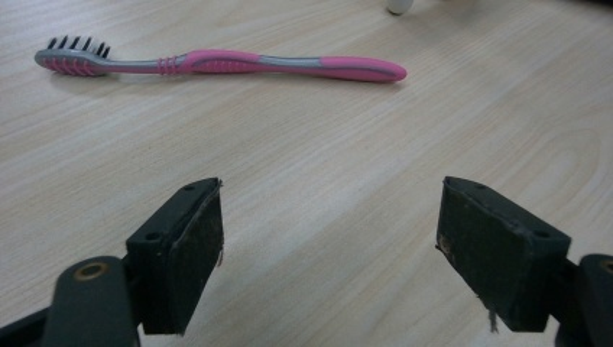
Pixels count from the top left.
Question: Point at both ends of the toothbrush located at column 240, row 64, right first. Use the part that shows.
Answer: column 406, row 69 and column 35, row 60

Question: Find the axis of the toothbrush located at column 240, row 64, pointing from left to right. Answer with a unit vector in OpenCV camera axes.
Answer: [0.99, -0.02, 0.14]

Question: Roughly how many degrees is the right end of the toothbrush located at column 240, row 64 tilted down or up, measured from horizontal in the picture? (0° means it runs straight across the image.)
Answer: down by 1°

